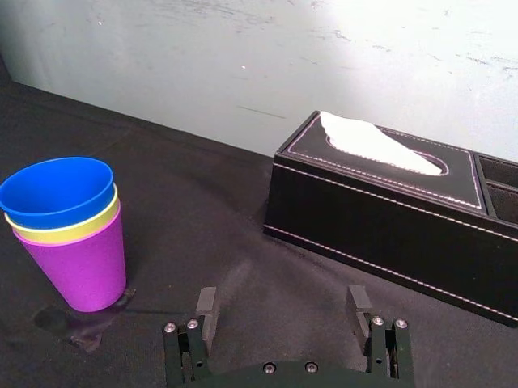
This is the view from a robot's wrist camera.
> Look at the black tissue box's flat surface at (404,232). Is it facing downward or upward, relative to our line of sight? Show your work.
Normal (right, down, forward): x=-0.42, y=0.50, z=-0.76
Result: downward
